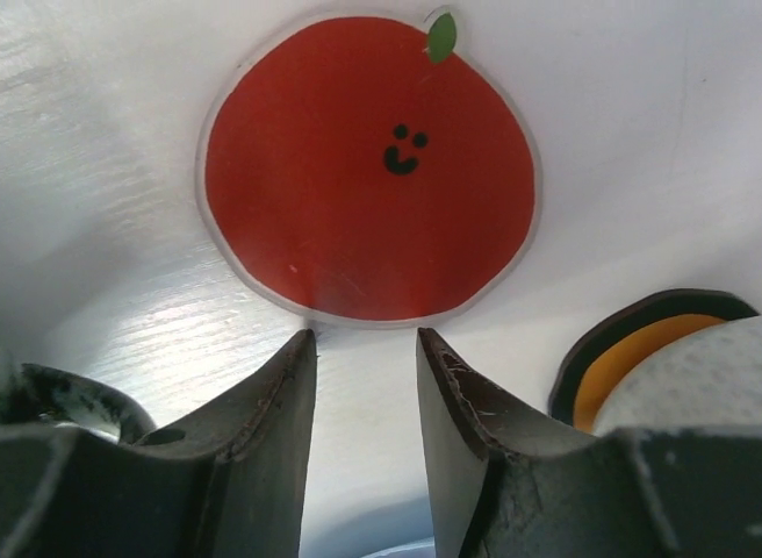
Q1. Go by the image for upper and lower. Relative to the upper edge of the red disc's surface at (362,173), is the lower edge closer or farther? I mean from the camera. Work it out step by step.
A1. Normal (right, down, forward): x=0.12, y=0.54, z=-0.83
Result: farther

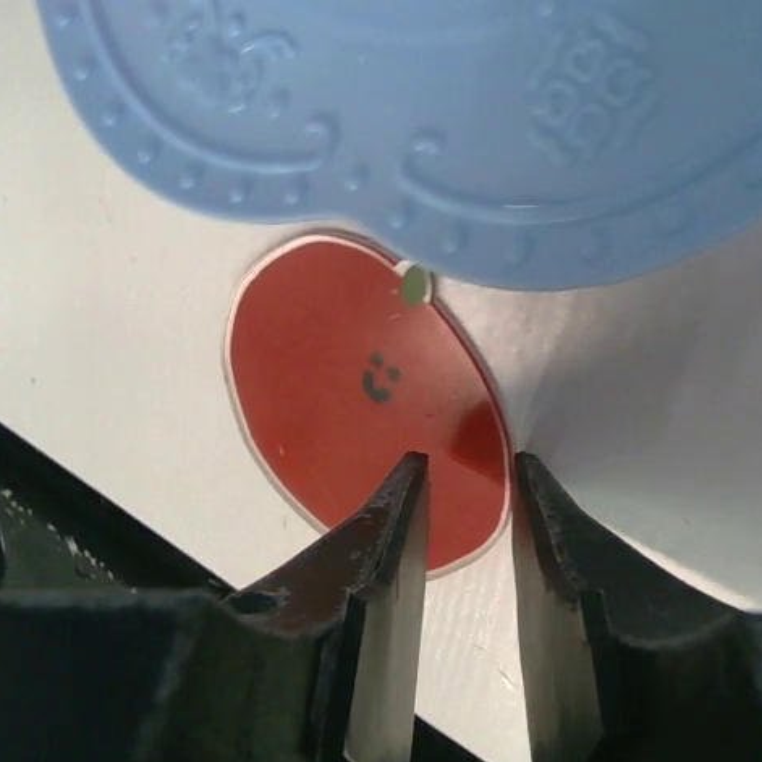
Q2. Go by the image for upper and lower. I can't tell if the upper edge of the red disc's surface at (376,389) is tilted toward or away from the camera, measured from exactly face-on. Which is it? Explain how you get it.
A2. Normal (right, down, forward): x=-0.59, y=0.33, z=-0.73
Result: toward

